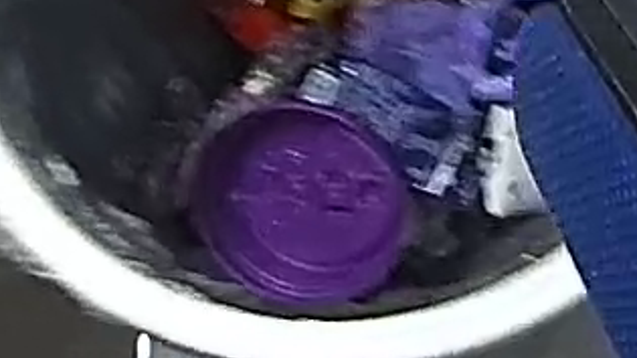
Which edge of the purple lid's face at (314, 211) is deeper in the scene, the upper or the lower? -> Lower.
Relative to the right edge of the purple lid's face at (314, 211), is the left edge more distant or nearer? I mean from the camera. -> More distant.
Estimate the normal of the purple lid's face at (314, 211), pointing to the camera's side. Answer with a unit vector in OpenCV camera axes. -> x=-0.33, y=0.17, z=-0.93
